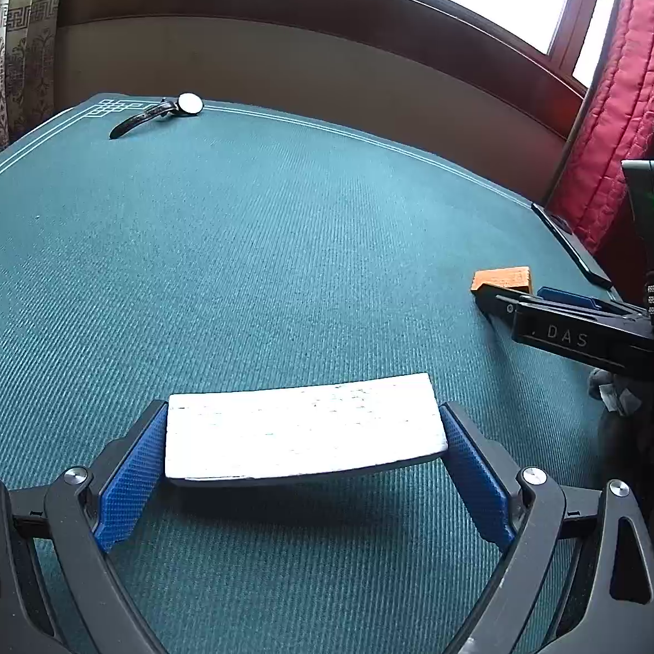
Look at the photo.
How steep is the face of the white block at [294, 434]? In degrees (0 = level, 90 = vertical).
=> 13 degrees
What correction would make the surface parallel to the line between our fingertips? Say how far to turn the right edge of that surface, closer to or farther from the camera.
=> Turn it farther from the camera by 1 degree
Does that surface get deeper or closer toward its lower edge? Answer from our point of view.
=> Closer
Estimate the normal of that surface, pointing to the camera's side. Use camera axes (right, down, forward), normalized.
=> [0.05, -0.63, -0.78]
